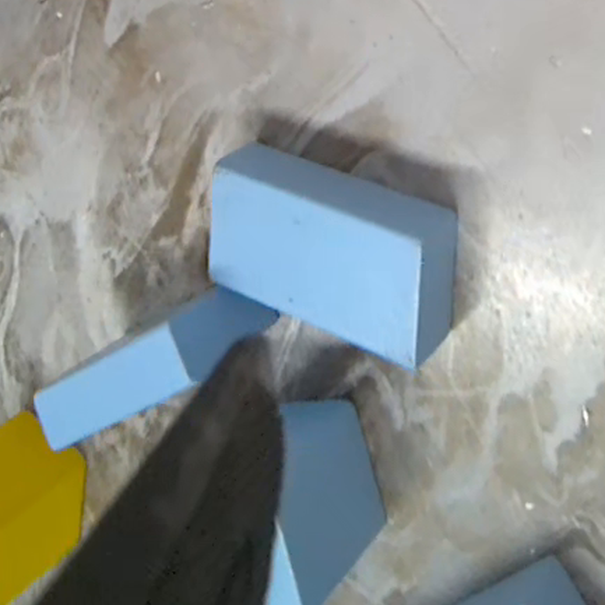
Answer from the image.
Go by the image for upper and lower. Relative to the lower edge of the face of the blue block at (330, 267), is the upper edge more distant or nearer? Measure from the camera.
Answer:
nearer
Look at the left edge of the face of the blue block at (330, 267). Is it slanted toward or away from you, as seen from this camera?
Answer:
away
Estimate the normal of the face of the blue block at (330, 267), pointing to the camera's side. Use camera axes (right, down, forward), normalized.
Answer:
[-0.63, 0.40, -0.67]
